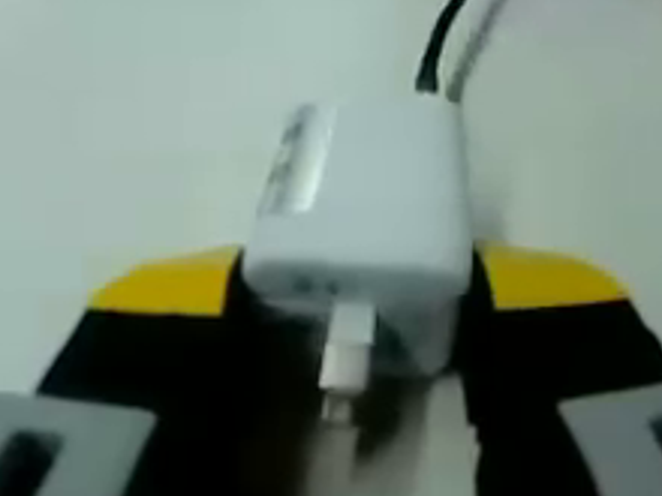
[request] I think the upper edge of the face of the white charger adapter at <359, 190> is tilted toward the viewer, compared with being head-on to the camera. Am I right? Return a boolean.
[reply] False
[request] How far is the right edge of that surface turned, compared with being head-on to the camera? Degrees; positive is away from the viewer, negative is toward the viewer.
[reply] 2
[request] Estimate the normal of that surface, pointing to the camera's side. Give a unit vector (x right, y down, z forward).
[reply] (-0.01, -0.63, -0.78)
